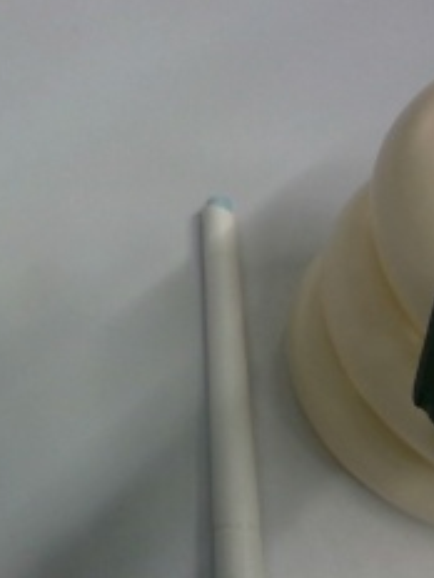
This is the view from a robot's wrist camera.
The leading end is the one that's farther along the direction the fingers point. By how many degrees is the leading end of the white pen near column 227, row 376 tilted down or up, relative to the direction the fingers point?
43° up
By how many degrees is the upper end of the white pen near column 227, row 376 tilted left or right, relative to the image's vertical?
4° left
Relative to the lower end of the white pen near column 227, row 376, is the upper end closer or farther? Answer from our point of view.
farther
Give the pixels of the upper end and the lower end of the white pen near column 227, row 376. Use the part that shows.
column 216, row 197 and column 239, row 577
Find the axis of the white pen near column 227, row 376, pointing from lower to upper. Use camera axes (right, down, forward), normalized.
(-0.05, -0.87, 0.48)
